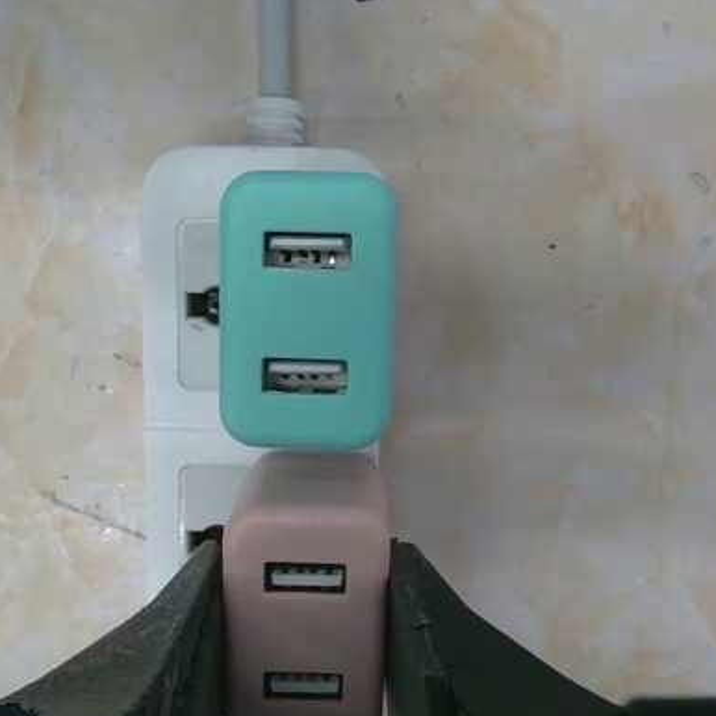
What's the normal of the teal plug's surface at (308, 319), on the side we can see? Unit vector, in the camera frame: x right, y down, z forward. x=0.00, y=0.09, z=-1.00
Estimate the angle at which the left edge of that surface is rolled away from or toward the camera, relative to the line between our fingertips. 2 degrees away from the camera
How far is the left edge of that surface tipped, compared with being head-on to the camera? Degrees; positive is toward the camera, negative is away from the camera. -4
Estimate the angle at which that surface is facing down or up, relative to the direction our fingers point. 39 degrees up
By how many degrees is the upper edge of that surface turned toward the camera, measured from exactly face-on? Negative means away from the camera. 2
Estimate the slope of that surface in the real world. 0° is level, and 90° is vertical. 1 degree
